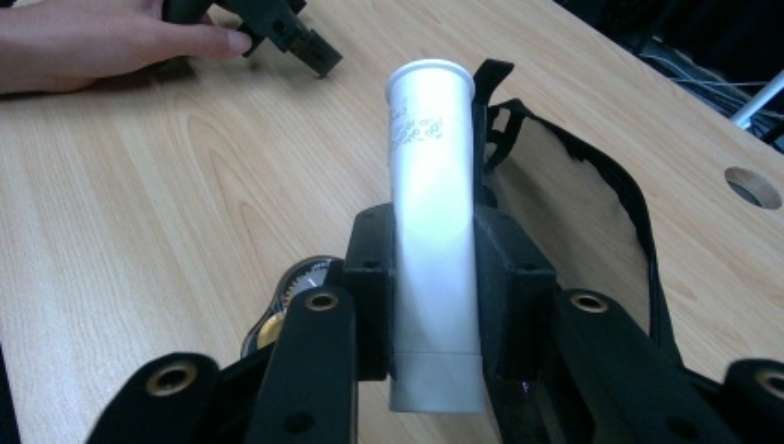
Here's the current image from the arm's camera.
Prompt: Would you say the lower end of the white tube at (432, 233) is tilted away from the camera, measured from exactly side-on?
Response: No.

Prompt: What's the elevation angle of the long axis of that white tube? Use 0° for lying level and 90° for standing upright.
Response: 18 deg.

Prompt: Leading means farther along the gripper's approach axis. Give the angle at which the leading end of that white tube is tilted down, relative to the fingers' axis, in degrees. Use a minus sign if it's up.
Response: -54

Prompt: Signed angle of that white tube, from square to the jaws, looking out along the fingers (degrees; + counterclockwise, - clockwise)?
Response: 1

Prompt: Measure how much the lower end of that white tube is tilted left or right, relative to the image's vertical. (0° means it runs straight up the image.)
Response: 3 deg right.

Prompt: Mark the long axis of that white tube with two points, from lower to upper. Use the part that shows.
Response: (441, 412) and (424, 59)

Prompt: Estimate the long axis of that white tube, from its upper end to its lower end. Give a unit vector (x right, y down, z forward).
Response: x=0.01, y=0.95, z=-0.31

